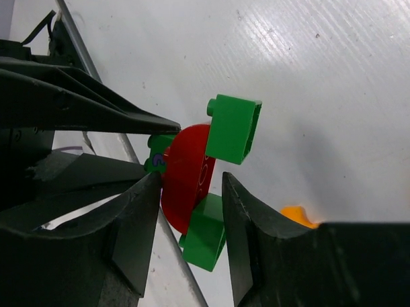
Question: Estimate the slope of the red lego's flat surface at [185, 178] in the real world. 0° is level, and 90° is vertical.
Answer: 21°.

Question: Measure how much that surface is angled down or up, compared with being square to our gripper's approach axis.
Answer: Up by 41°.

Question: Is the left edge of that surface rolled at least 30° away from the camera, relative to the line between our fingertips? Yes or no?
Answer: No.

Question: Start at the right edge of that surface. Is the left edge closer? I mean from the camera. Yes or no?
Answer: No.

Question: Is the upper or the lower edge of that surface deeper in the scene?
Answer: The lower edge.

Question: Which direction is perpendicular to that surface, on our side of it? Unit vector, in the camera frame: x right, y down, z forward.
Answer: (-0.33, 0.19, -0.92)

